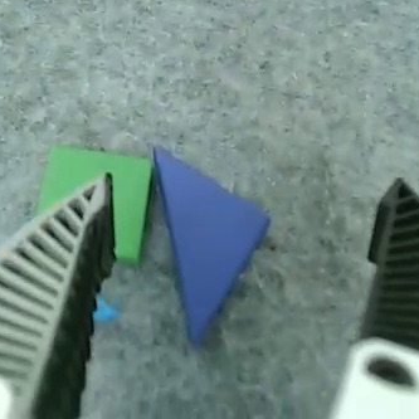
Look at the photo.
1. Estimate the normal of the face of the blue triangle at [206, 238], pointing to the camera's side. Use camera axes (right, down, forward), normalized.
[0.16, -0.32, -0.93]
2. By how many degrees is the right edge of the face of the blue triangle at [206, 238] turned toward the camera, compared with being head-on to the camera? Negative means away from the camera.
-10
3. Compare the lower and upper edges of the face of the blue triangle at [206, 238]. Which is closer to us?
Lower.
